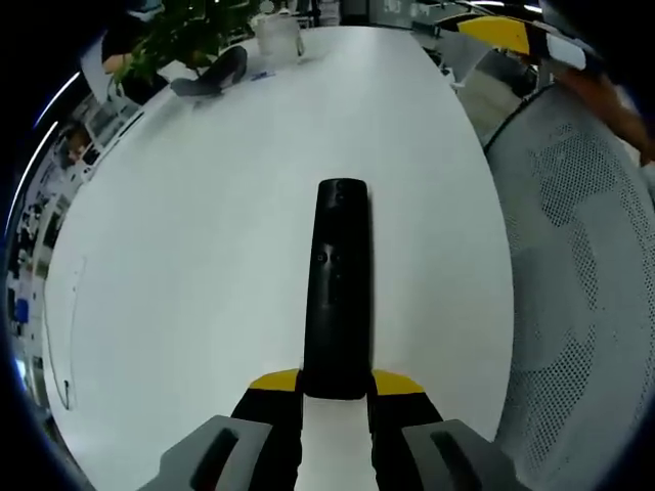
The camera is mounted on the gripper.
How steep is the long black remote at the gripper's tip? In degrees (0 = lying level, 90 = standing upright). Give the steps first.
Ends: lower [336, 399]; upper [343, 179]
Axis, upper to lower (right, down, forward): x=-0.05, y=0.93, z=-0.37
Up: x=-0.08, y=-0.42, z=-0.91
Result: 3 deg
